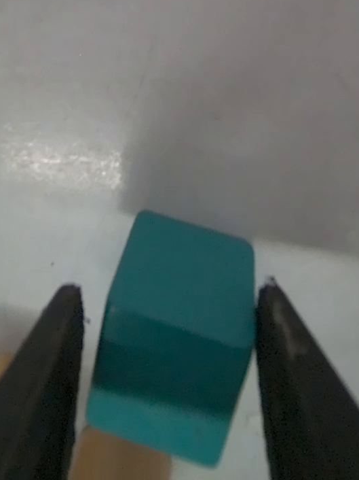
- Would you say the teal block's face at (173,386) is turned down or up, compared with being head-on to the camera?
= Down
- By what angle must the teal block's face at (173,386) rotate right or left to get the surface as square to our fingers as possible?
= Turn it 6 deg right
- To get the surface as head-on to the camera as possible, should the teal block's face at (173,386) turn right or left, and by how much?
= Turn it 6 deg right
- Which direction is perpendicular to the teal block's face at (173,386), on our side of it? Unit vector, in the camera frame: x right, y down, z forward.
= x=-0.06, y=0.49, z=-0.87
